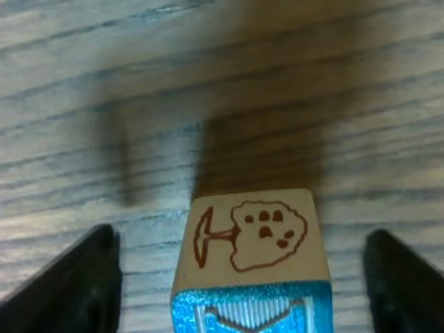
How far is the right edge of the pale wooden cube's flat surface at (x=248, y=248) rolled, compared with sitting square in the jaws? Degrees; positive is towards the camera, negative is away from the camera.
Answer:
5
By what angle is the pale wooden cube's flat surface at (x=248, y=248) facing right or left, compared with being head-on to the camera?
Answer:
8 deg left
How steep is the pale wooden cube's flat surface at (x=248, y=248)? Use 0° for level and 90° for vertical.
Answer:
83 deg
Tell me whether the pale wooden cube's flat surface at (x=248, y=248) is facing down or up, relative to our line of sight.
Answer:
up
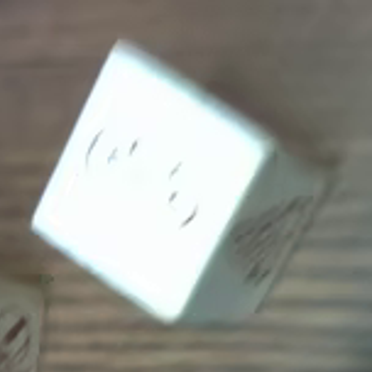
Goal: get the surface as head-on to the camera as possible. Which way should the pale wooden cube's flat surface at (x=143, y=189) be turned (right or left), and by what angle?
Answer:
turn it 30 deg right
